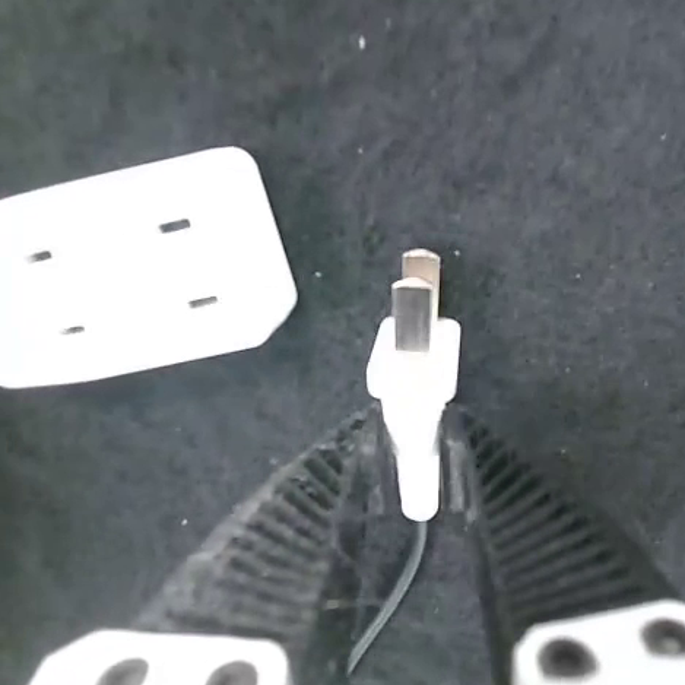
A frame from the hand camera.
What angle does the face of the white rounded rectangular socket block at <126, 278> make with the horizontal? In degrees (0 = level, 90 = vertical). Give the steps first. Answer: Normal (right, down, forward): x=-0.17, y=0.33, z=-0.93
Up: x=-0.14, y=0.33, z=-0.93
Result: 2 degrees
